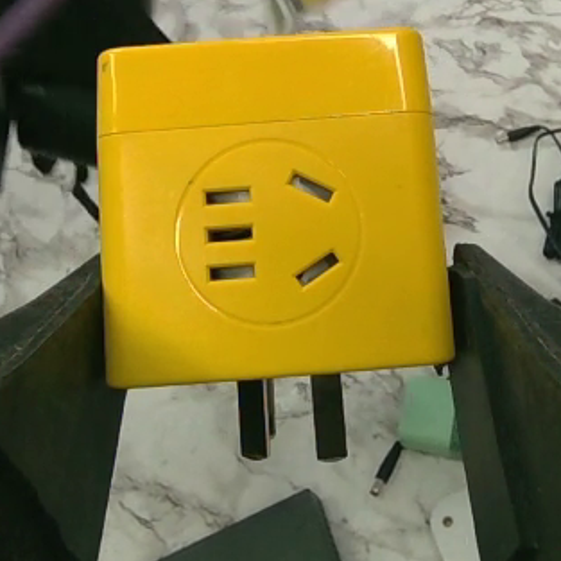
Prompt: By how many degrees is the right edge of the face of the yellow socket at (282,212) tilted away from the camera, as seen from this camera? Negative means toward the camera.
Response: -3

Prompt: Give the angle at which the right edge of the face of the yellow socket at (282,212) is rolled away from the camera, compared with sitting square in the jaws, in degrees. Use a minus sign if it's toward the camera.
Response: 2

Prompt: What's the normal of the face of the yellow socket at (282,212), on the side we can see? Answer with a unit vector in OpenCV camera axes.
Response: (-0.05, 0.01, -1.00)

